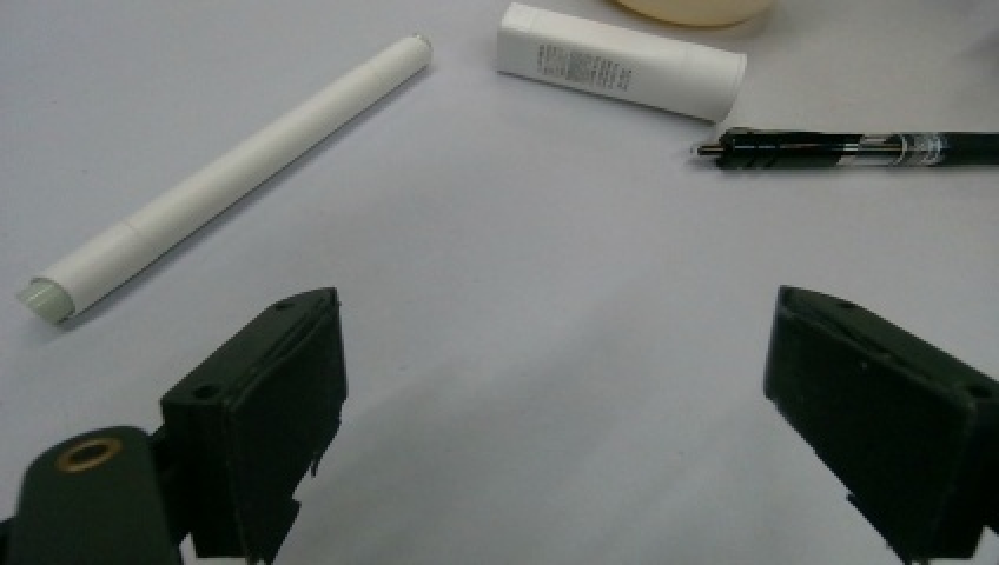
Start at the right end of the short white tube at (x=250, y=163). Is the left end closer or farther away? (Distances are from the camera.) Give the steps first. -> Ends: left (x=36, y=310); right (x=427, y=41)
Axis, right to left (right, down, forward): (-0.57, 0.67, -0.48)
Result: closer
